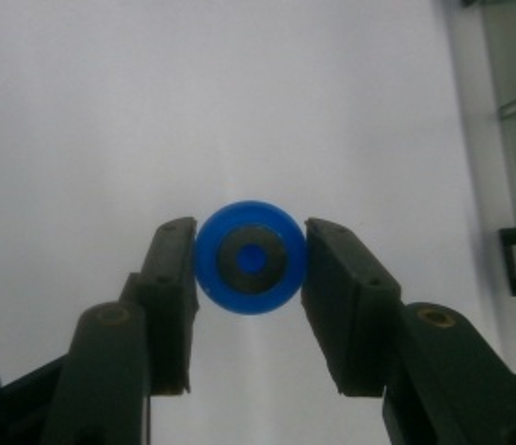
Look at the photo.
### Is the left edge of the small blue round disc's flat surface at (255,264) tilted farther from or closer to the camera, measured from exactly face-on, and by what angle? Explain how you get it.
Normal (right, down, forward): (-0.02, 0.26, -0.97)
Result: Farther by 2 degrees

